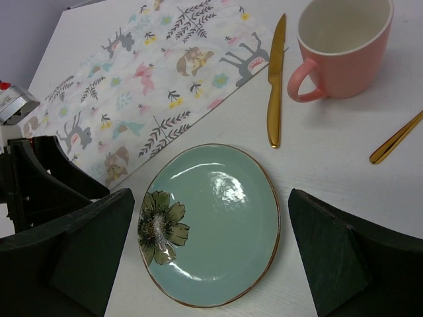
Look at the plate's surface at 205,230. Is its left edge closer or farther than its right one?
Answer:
Farther.
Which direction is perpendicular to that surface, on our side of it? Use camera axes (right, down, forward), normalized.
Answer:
(-0.36, -0.30, -0.88)
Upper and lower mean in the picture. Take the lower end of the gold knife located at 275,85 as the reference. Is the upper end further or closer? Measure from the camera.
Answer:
Further.
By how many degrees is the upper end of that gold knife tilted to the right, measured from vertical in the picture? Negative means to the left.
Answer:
2
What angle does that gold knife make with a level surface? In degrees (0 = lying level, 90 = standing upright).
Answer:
1°.
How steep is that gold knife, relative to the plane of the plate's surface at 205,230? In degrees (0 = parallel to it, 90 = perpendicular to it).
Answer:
1°.
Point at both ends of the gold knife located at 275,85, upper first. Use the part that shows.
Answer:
278,14 and 273,148
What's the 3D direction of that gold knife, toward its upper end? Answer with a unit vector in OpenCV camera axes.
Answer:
(0.12, -0.95, 0.30)
